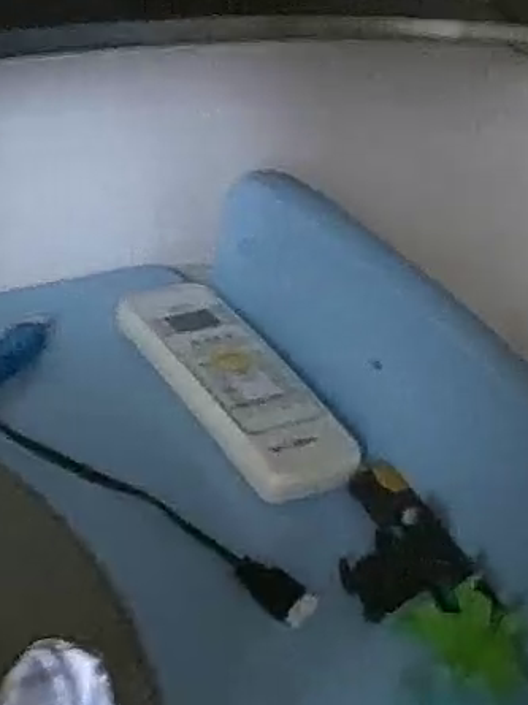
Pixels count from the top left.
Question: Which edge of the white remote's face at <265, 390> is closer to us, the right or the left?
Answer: left

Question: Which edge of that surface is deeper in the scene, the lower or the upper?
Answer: upper

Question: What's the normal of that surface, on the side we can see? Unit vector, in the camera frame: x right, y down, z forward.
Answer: (0.19, -0.81, -0.56)

